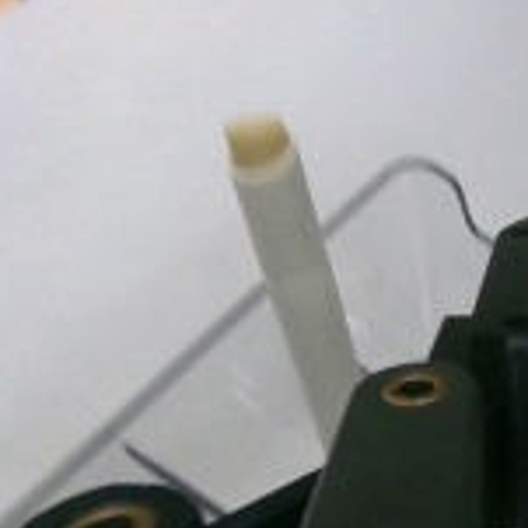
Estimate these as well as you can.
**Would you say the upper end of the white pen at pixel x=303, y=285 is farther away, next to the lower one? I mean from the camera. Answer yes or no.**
No.

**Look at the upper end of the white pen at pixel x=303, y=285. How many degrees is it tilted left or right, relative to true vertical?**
5 degrees right.

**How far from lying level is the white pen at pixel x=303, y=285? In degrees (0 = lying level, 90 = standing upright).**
62 degrees.

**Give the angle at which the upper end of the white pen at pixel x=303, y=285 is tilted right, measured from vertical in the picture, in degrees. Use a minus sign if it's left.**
-16

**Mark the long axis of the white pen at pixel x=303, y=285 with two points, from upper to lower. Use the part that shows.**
x=255, y=117 and x=348, y=442

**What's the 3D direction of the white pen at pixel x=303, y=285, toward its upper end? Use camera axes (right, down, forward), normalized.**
[-0.24, -0.89, -0.38]

